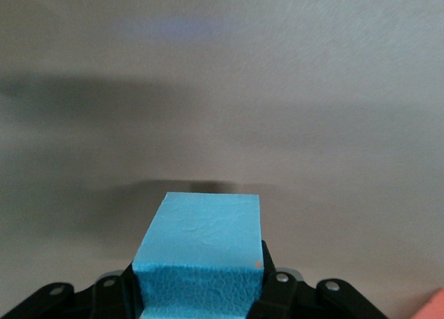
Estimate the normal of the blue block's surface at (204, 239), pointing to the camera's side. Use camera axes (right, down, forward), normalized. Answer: [-0.01, -0.91, -0.41]
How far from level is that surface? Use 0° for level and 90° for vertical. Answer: 86°.
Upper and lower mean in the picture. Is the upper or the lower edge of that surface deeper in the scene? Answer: The upper edge.
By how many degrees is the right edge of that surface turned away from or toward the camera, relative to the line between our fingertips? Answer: 0°.
